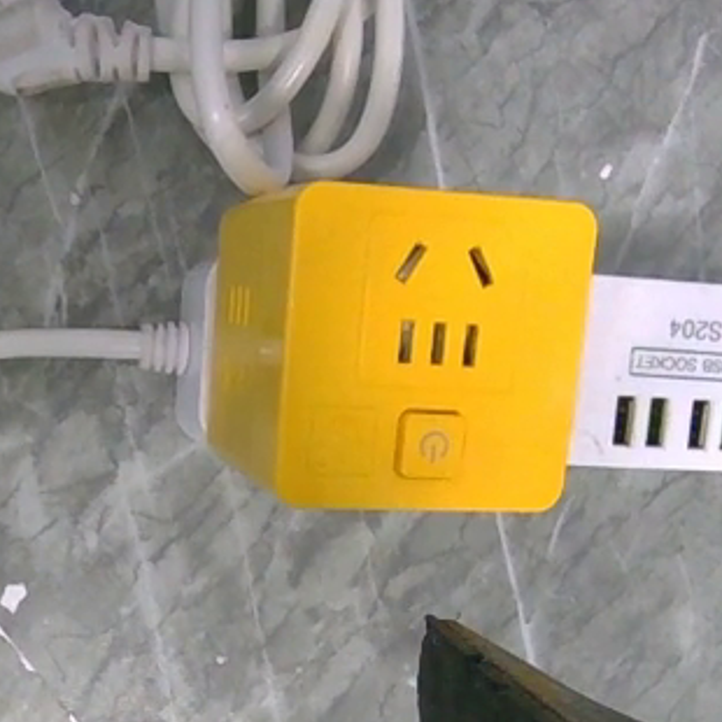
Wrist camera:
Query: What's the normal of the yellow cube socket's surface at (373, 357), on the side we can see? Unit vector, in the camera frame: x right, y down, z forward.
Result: x=0.35, y=0.05, z=-0.93
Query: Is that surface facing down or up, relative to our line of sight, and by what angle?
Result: 3 degrees down
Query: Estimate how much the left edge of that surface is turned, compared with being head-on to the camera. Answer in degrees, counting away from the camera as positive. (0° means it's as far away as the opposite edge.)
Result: -21
